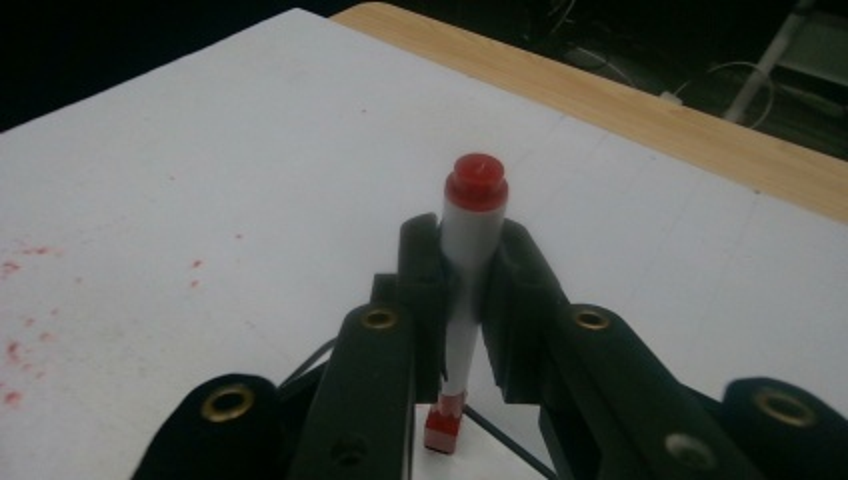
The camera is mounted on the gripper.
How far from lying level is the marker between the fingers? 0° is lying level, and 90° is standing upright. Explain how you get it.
Ends: upper (481, 154); lower (446, 453)
Axis, lower to upper (right, down, forward): [0.03, -0.82, -0.57]
Up: [0.01, -0.65, -0.76]
Result: 75 degrees

